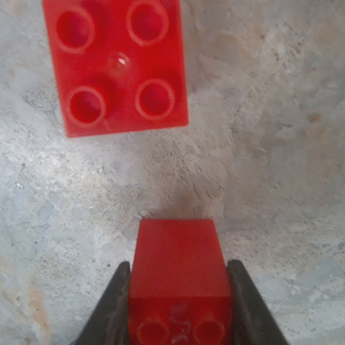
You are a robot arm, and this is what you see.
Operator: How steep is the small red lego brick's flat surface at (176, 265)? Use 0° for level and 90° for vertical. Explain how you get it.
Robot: Normal (right, down, forward): [0.02, -0.94, -0.34]
Up: [0.02, 0.41, -0.91]
Result: 86 degrees.
